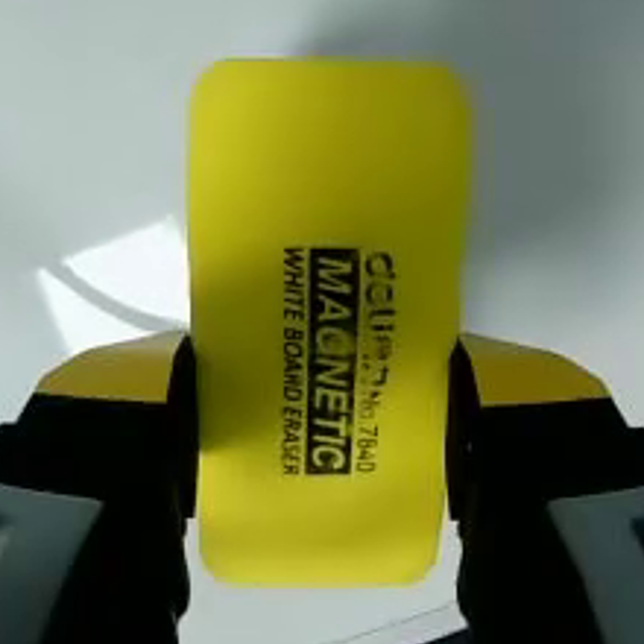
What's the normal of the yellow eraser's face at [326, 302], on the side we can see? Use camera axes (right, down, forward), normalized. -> x=0.02, y=0.25, z=-0.97
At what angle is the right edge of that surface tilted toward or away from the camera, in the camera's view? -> away by 2 degrees
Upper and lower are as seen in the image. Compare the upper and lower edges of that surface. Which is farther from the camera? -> lower
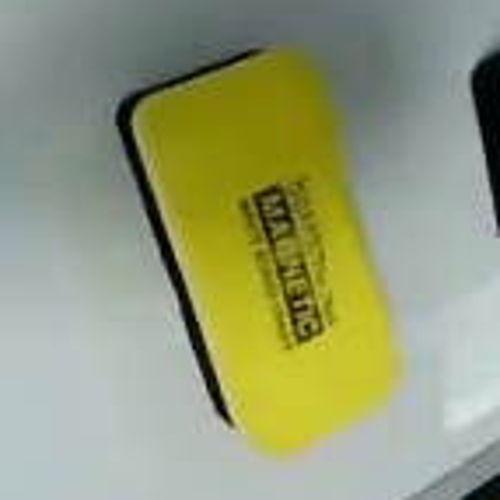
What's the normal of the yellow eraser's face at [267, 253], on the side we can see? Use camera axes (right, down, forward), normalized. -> x=0.38, y=0.22, z=-0.90
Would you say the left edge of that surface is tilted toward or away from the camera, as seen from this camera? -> toward
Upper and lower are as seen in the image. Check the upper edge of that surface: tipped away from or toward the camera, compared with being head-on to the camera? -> toward
